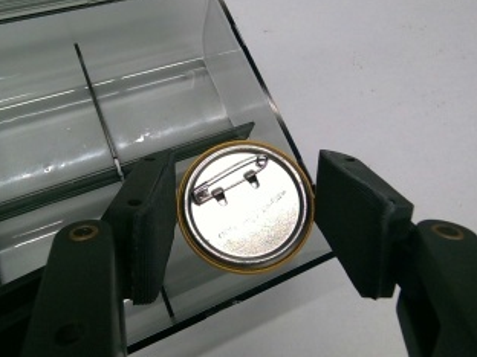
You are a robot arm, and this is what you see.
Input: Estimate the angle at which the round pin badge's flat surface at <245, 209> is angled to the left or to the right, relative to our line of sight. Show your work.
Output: Normal (right, down, forward): [0.10, -0.22, -0.97]
Result: right by 7 degrees
